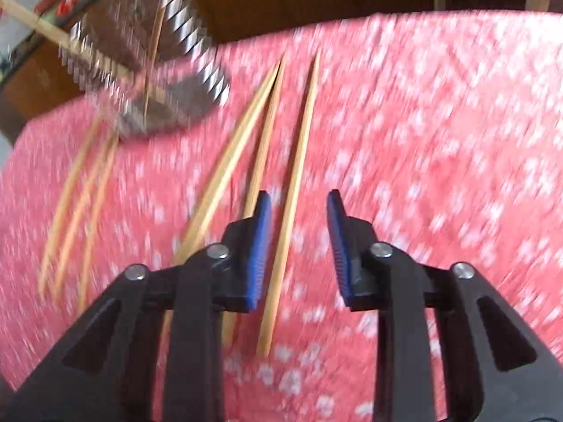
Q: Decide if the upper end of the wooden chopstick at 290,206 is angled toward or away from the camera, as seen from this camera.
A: away
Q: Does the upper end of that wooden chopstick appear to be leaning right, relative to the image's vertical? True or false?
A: true
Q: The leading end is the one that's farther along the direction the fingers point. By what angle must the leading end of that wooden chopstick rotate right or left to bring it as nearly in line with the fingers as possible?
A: turn it 11 deg left
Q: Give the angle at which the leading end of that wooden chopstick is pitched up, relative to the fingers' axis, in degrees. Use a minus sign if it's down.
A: 35
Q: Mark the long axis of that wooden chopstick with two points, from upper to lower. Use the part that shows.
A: 319,53 and 261,355
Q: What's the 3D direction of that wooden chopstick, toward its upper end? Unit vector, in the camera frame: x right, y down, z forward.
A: x=0.19, y=-0.90, z=0.39
